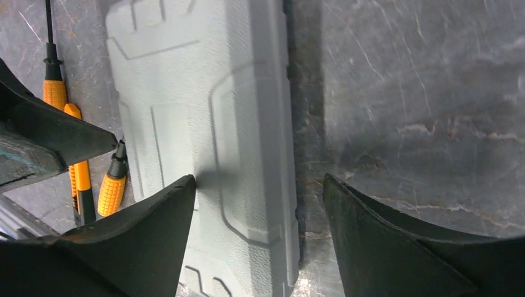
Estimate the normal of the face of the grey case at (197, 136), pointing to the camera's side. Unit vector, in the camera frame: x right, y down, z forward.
x=-0.52, y=0.19, z=-0.83

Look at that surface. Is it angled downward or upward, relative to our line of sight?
Down

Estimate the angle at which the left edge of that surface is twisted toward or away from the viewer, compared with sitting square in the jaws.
Away by 32 deg

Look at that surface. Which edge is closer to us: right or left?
Right

